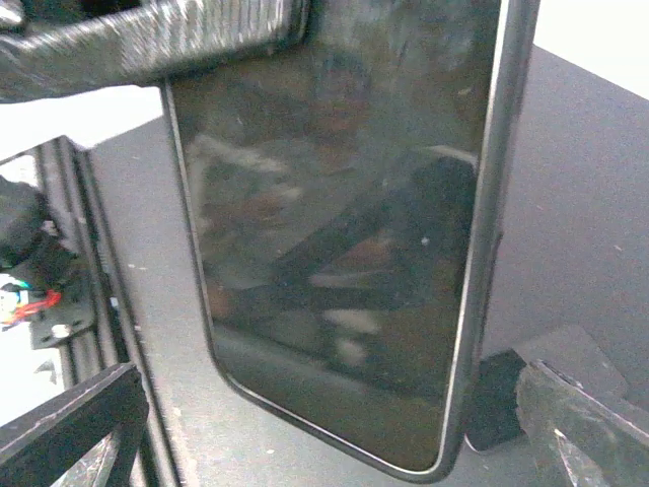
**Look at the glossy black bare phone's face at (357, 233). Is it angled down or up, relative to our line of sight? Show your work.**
Normal (right, down, forward): [-0.55, 0.36, -0.76]
Result: down

